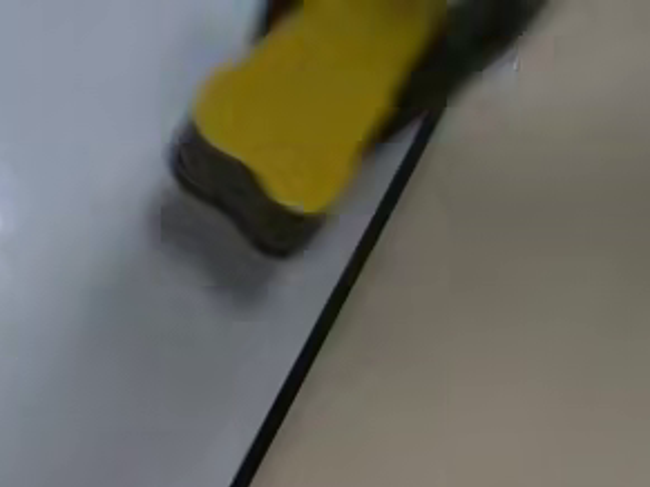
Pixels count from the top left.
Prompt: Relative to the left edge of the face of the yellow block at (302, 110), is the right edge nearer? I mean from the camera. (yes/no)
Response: No

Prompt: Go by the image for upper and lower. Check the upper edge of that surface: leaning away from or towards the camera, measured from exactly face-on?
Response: Away

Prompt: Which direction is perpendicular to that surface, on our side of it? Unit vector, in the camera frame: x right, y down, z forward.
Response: x=0.28, y=-0.50, z=-0.82

